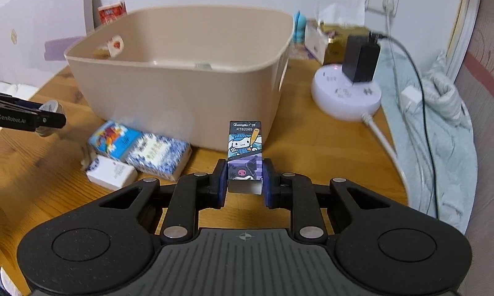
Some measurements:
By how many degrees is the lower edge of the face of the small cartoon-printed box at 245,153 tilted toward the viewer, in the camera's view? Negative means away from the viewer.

31

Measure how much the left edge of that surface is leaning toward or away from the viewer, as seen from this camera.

2 degrees away.

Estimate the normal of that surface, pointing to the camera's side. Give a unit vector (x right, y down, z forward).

[-0.02, -0.54, -0.84]

